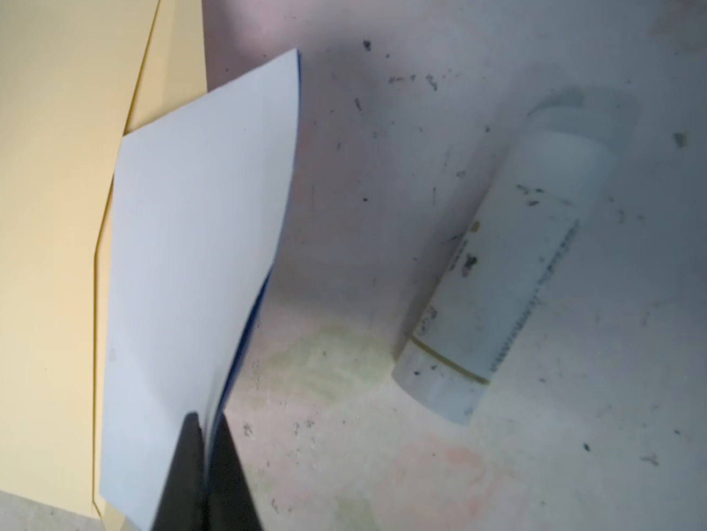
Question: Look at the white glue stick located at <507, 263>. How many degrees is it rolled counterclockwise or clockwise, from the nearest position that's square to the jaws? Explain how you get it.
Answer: Ends: upper <607, 89>; lower <424, 406>
Axis, lower to upper (right, down, forward): (0.47, -0.88, -0.03)
Fingers: (-0.35, -0.54, 0.77)
Result: clockwise by 27°

